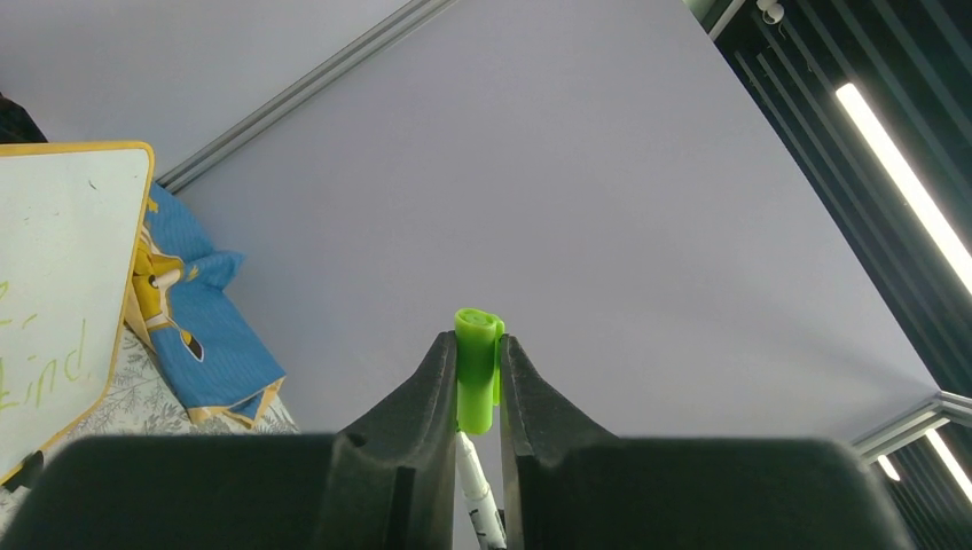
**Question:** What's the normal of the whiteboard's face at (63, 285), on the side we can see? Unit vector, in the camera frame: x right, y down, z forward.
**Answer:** [0.93, 0.31, 0.17]

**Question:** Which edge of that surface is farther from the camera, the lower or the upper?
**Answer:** Lower.

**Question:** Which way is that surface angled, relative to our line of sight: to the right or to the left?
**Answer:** Right.

